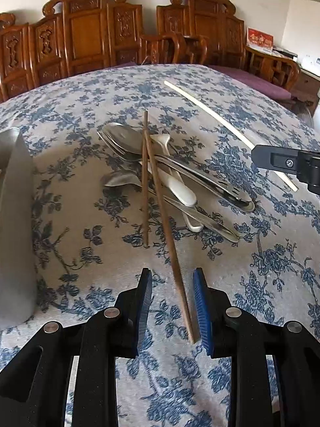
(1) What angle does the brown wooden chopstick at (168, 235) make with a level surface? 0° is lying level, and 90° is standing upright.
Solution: 6°.
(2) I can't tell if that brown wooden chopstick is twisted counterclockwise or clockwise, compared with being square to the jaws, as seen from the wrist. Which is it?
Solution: Counterclockwise.
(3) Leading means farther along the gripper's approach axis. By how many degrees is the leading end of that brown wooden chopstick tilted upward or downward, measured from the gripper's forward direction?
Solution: Upward by 47°.
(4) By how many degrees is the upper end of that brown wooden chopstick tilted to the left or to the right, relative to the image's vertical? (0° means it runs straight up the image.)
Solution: To the left by 12°.
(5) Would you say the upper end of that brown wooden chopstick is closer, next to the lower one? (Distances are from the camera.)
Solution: No.
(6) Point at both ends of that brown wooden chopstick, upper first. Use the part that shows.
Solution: (145, 127) and (192, 343)
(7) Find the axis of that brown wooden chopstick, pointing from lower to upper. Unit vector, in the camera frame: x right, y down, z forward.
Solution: x=-0.17, y=-0.85, z=0.50
